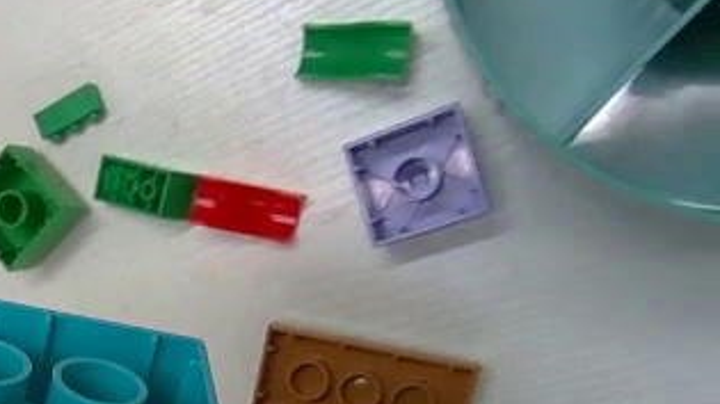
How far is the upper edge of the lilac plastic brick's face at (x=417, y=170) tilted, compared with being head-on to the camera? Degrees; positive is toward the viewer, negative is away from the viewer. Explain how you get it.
Normal (right, down, forward): (-0.15, 0.20, -0.97)
Result: 10
